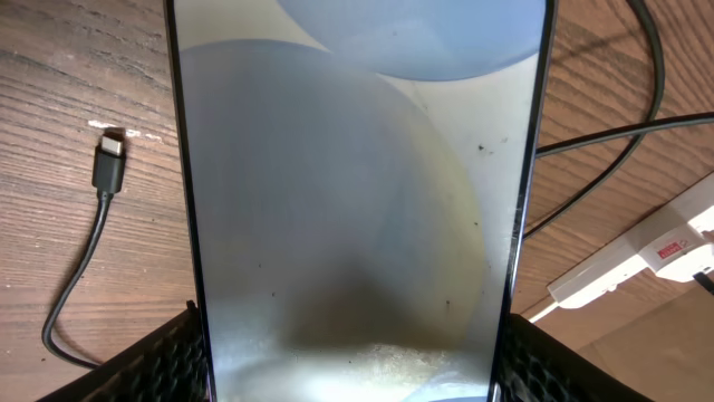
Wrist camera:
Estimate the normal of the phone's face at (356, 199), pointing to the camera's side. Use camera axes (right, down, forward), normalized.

[-0.03, 0.28, -0.96]

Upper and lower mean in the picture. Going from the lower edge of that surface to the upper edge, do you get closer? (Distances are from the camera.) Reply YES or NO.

YES

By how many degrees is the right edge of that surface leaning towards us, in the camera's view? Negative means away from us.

2

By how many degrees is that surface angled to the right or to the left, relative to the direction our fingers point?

to the left by 2°

